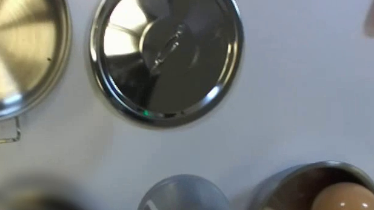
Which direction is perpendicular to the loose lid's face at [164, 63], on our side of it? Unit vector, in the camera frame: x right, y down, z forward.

(0.26, 0.03, -0.97)

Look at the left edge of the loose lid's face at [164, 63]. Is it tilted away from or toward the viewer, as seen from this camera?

Toward.

